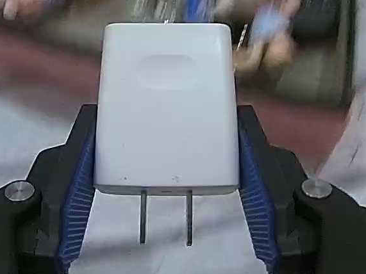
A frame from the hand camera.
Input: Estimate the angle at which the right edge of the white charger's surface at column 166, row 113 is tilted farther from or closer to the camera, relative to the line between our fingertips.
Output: 4° closer to the camera
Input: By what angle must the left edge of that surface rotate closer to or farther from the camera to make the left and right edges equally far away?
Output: turn it 3° closer to the camera
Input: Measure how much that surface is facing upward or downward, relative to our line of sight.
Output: 17° upward
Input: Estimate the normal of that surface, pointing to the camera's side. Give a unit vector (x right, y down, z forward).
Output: [-0.02, -0.24, -0.97]
